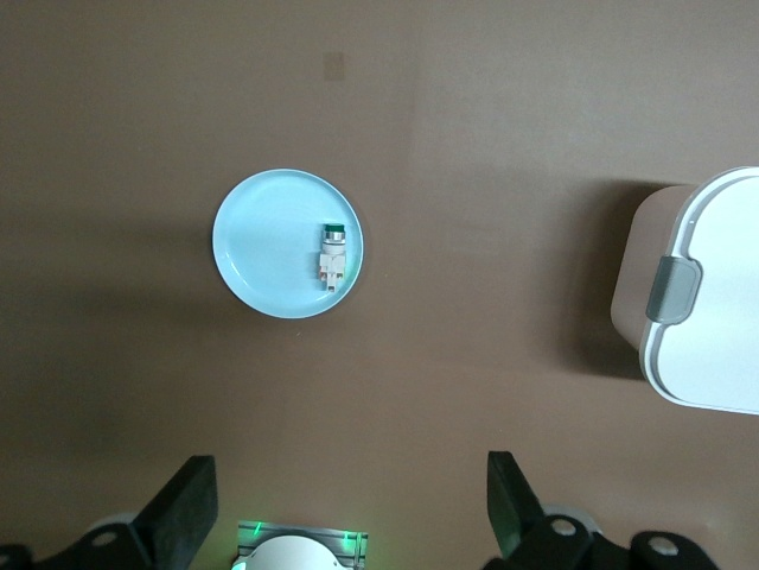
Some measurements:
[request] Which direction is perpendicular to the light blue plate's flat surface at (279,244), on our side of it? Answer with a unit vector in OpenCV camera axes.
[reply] x=-0.02, y=0.24, z=-0.97
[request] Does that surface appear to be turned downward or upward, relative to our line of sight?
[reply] downward
